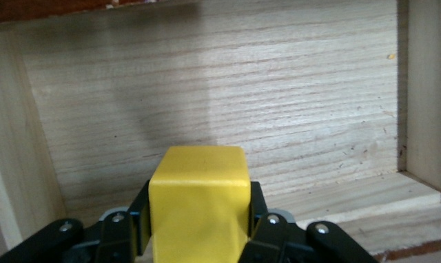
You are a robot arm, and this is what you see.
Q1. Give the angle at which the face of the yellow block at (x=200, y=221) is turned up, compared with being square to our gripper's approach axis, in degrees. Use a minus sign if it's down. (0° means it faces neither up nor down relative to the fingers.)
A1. -2

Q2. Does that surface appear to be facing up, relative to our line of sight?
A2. No.

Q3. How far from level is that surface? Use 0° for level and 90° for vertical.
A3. 6 deg.

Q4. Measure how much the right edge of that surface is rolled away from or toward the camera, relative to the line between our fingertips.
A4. Toward the camera by 1 deg.

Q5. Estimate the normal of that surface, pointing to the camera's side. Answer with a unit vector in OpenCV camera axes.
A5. (-0.01, 0.27, -0.96)

